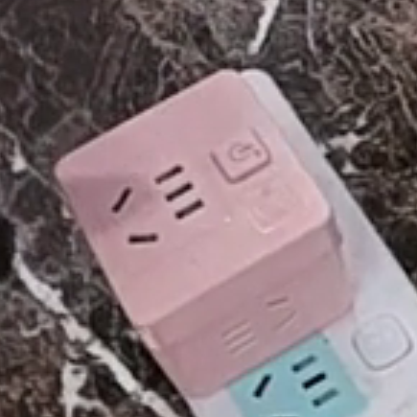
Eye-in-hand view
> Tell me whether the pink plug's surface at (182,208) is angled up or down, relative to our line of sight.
up
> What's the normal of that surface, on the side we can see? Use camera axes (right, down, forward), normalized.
(-0.19, -0.49, -0.85)
